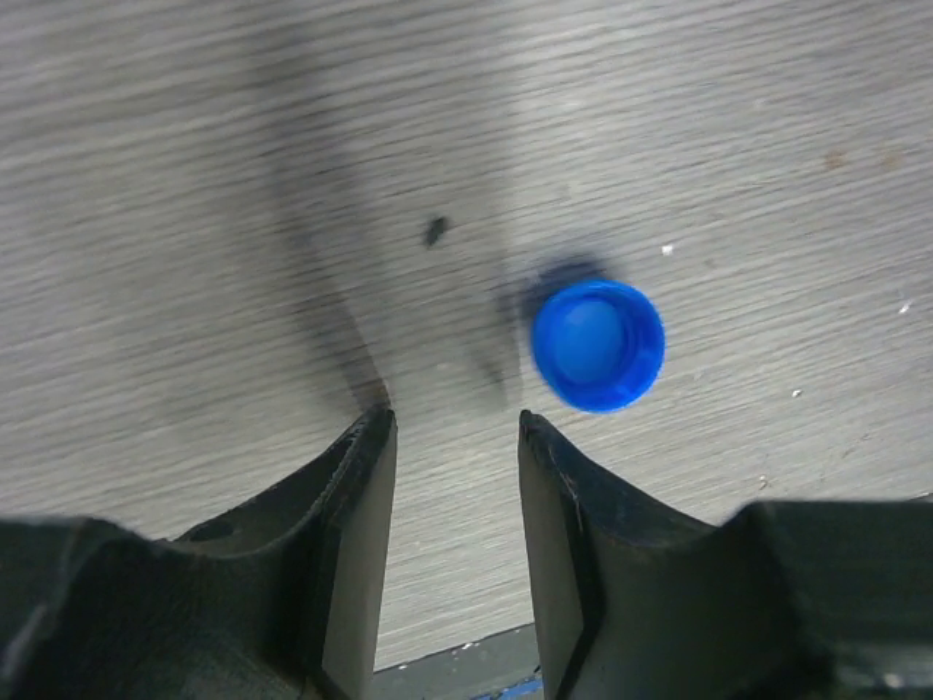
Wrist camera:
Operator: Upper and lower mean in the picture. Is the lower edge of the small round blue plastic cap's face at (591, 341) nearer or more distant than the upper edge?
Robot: more distant
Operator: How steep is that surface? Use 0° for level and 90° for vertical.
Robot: 25°
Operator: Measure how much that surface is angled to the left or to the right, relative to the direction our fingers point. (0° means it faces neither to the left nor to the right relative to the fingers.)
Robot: 2° to the left
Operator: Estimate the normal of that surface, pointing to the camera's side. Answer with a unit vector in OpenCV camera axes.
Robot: [-0.02, 0.30, -0.95]
